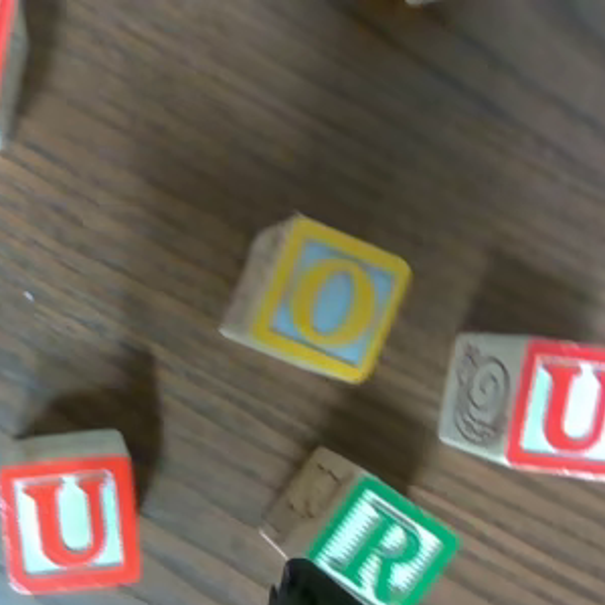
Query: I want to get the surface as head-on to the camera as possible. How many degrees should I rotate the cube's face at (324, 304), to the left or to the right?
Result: Turn it 19° left.
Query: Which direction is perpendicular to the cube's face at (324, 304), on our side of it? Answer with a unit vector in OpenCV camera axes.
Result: [0.30, -0.01, -0.95]
